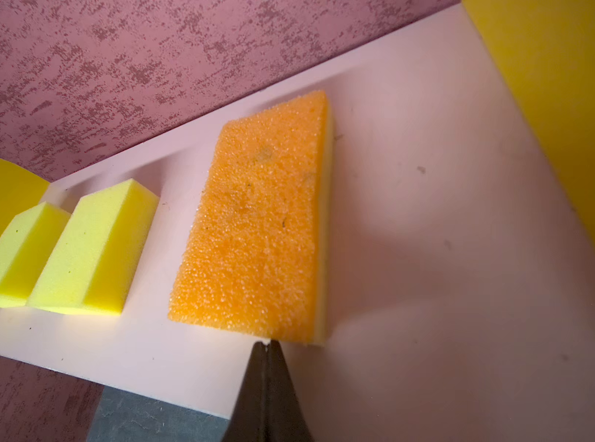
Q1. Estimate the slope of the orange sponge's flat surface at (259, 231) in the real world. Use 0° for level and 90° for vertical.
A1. 2°

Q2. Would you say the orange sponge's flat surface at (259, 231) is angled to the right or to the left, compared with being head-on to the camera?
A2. to the left

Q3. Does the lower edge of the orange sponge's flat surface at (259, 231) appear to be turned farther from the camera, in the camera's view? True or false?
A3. false

